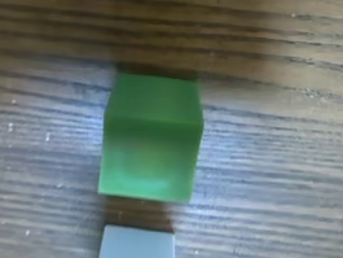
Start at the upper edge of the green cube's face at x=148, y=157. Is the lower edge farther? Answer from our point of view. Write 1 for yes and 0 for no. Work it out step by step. Normal (right, down, forward): x=0.01, y=0.50, z=-0.87
Result: 1
